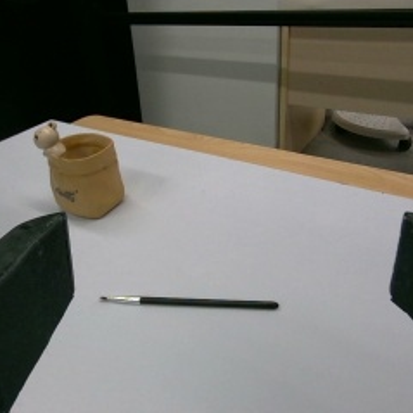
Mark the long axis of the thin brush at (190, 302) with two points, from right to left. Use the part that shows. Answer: (279, 306) and (101, 298)
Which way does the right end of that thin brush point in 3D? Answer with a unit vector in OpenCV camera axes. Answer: x=0.99, y=0.00, z=-0.13
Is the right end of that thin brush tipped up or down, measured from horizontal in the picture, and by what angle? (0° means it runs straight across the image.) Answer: 2° down
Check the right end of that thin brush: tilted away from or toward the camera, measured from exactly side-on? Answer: Toward the camera
